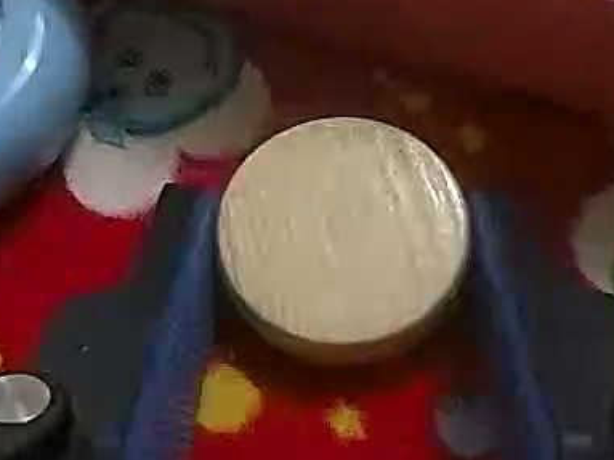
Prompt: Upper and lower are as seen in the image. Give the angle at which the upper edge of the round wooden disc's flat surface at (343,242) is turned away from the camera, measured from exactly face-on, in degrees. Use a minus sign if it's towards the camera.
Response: 21

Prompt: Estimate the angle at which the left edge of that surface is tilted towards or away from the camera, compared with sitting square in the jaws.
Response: away from the camera by 5 deg

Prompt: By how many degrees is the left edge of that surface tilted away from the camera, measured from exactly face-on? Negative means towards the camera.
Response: 5

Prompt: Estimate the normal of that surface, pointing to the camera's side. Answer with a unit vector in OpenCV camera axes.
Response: (-0.11, -0.36, -0.92)

